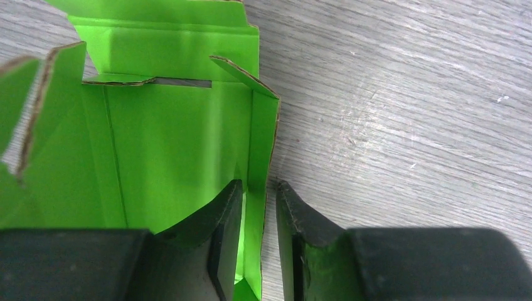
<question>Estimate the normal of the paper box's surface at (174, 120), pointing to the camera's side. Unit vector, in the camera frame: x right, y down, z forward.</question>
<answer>(0.00, 0.35, -0.94)</answer>
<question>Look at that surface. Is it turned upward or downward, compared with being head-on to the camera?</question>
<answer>Down</answer>
